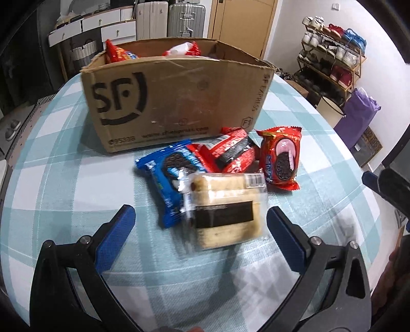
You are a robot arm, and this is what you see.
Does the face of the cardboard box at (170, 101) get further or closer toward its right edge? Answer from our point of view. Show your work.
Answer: Normal (right, down, forward): x=0.30, y=0.79, z=-0.54
Result: Further
